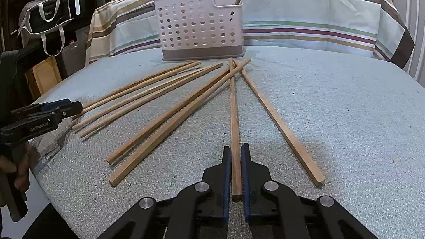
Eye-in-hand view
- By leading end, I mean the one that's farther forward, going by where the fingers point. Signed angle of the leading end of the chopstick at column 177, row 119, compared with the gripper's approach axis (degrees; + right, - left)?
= 27
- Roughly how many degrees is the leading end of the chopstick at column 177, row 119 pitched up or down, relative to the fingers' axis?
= 20 degrees up.
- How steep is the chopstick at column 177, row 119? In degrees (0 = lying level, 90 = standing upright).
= 0 degrees.
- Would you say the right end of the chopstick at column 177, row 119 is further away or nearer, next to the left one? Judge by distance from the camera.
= Further away.
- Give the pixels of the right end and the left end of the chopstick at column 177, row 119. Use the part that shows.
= column 250, row 58 and column 110, row 183
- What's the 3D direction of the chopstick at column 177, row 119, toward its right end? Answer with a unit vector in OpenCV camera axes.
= x=0.52, y=-0.56, z=0.65
